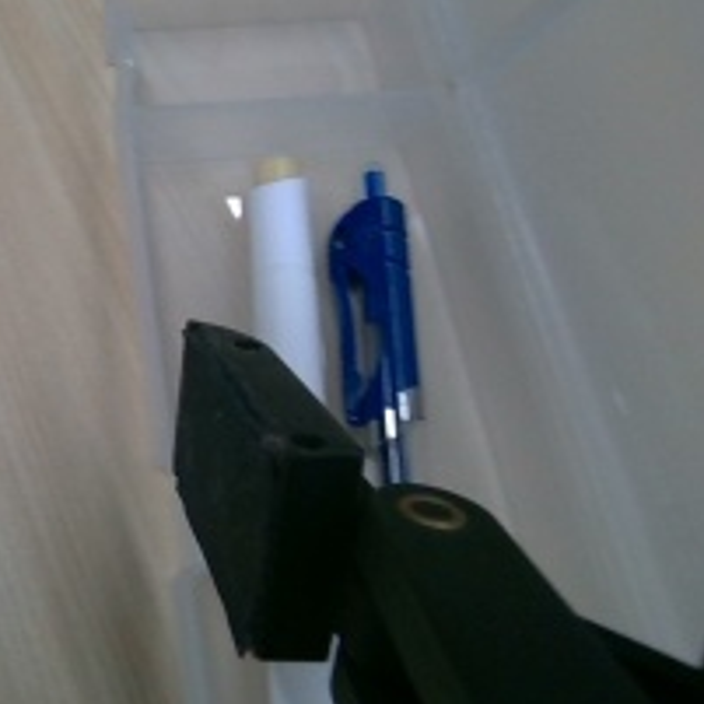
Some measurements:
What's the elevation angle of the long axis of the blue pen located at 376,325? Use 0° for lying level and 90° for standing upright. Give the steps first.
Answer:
Ends: upper 363,171; lower 388,481
Axis, lower to upper (right, down, forward): [-0.05, -0.93, 0.36]
Up: [0.34, -0.36, -0.87]
Result: 1 degree
